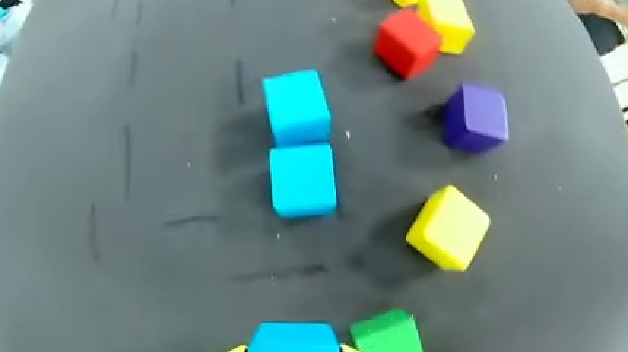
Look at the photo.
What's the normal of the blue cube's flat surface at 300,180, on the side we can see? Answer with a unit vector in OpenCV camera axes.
x=0.01, y=-0.24, z=-0.97
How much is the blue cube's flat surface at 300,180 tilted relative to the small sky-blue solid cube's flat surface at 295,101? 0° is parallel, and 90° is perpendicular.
1°
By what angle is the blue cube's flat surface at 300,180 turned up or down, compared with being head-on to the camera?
Up by 13°
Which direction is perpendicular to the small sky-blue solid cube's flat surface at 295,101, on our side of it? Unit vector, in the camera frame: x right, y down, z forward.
x=0.01, y=-0.25, z=-0.97
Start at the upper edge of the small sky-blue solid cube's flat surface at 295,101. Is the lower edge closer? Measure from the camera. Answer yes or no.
Yes
